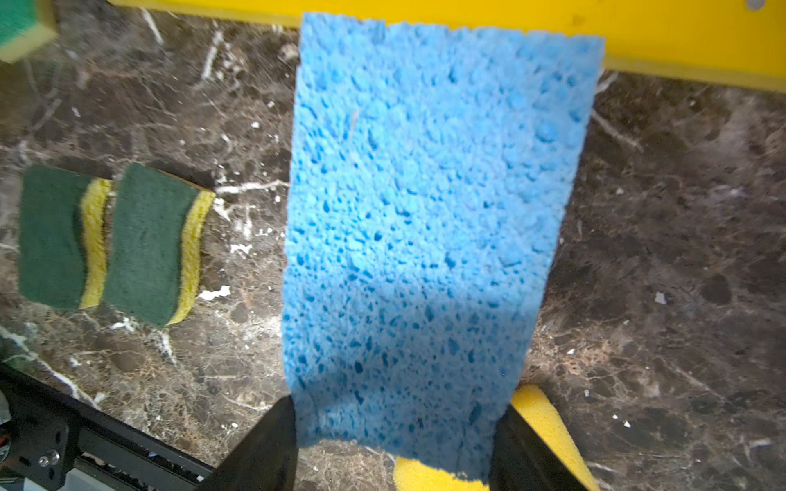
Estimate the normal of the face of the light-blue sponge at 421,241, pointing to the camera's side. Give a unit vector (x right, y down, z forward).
(-0.13, 0.13, -0.98)
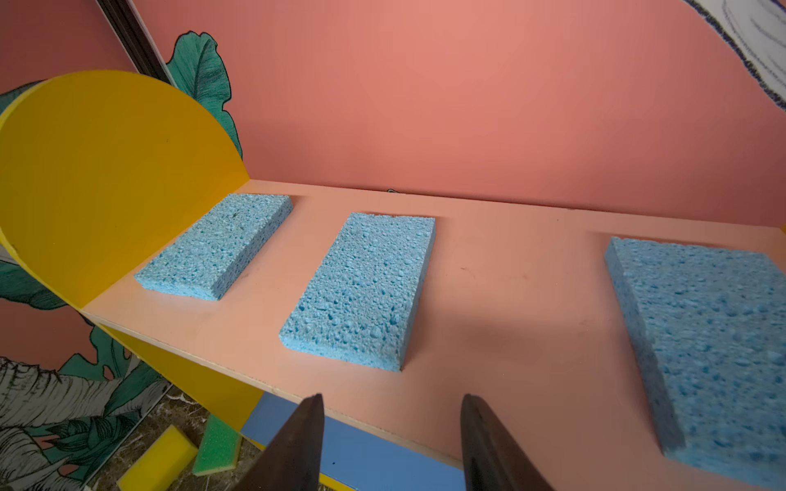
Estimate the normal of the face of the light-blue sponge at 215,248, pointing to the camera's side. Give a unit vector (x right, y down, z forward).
(-0.11, -0.75, -0.65)
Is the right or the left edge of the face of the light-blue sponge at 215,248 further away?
The left edge.
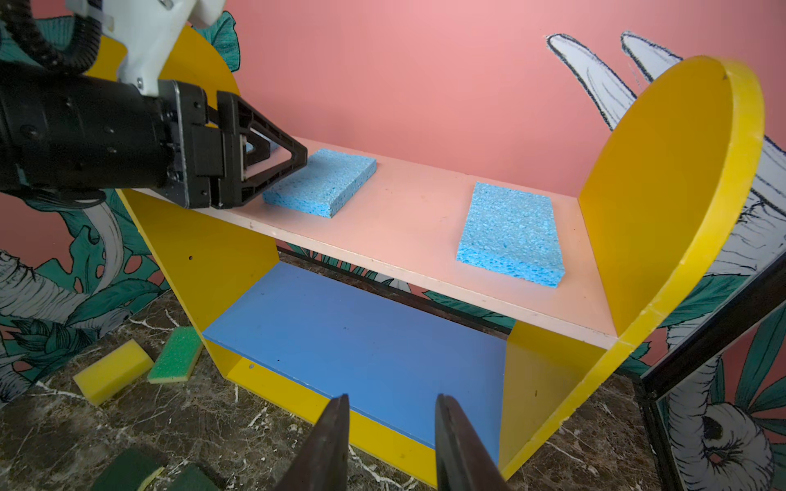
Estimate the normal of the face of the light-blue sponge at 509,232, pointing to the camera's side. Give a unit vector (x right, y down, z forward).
(0.06, -0.80, -0.60)
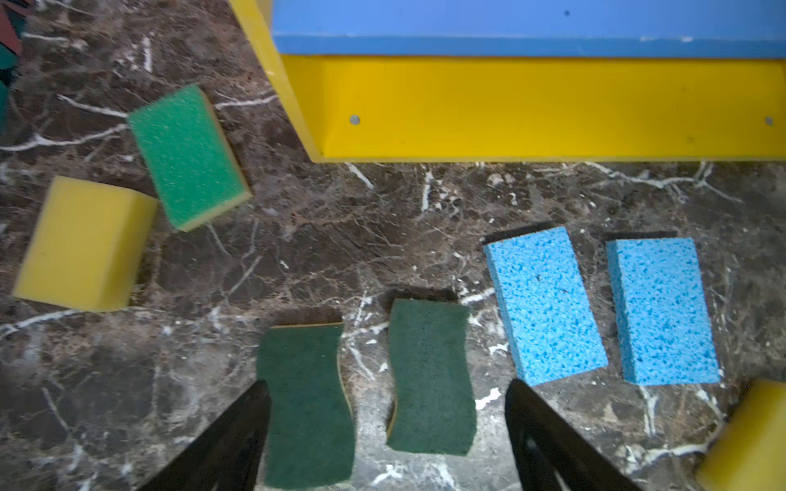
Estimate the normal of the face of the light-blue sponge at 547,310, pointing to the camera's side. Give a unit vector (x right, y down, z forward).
(0.06, -0.14, -0.99)
